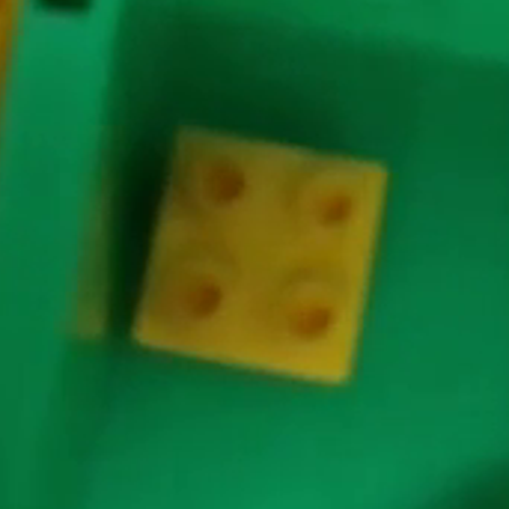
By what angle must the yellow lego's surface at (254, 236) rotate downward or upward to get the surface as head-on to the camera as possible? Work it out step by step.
Normal (right, down, forward): x=0.03, y=-0.01, z=-1.00
Result: Turn it 1° down
